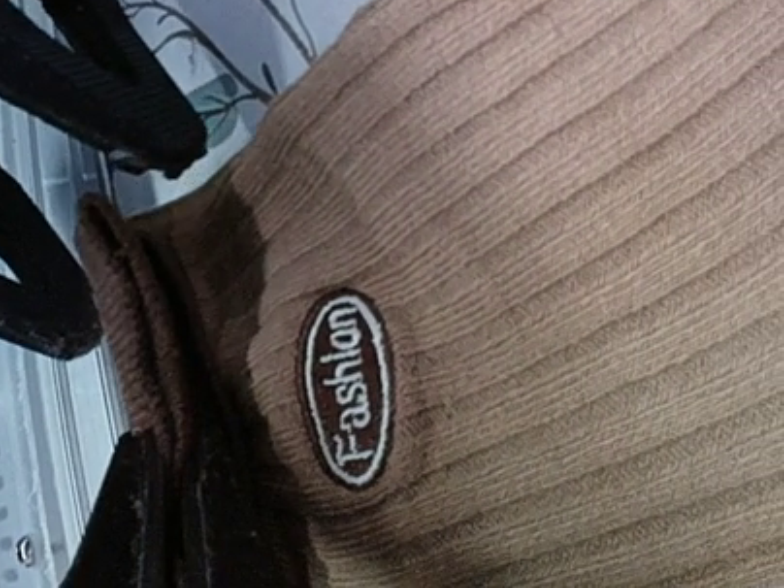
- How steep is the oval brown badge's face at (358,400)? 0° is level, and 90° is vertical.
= 13 degrees
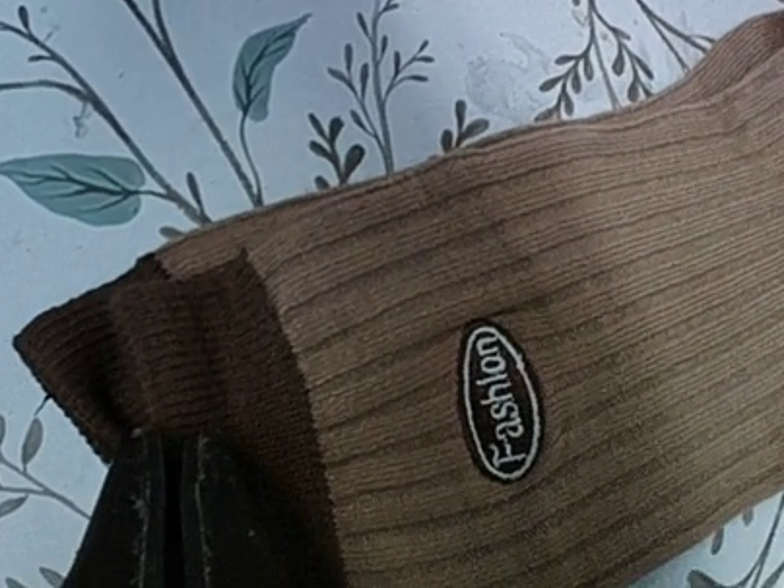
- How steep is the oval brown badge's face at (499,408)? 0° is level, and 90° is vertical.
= 4 degrees
